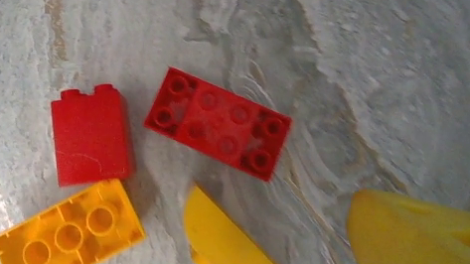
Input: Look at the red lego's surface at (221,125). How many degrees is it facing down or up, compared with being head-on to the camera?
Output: up by 3 deg
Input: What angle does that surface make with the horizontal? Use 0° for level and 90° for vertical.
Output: 1 deg
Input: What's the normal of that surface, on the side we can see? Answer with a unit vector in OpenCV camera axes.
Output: [0.14, -0.03, -0.99]
